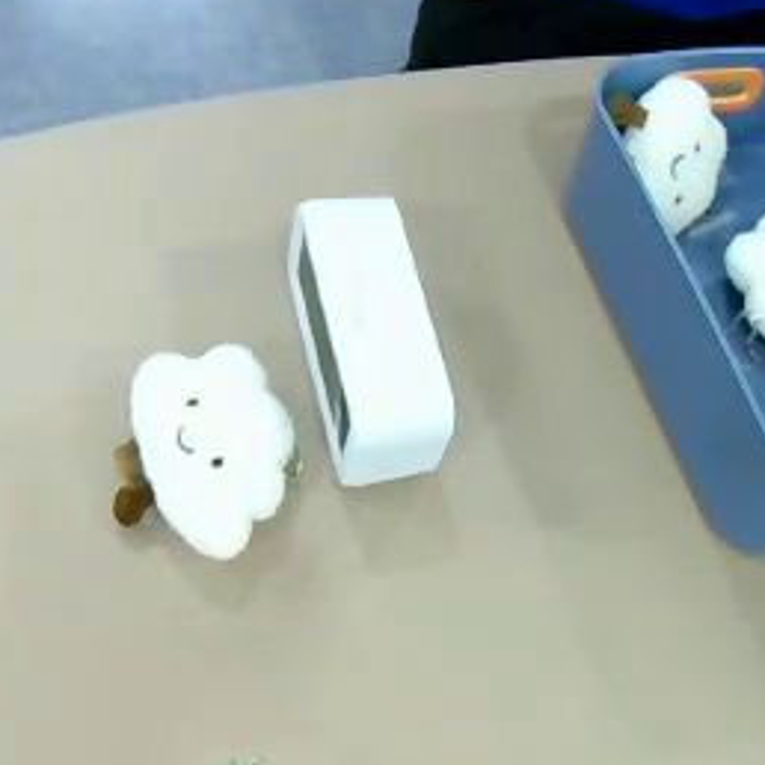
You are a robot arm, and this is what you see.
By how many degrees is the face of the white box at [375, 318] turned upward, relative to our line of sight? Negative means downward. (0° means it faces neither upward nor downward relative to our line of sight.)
32
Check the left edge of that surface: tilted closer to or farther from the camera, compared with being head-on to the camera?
Closer to the camera
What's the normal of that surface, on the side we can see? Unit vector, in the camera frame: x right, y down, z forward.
[0.14, -0.48, -0.87]
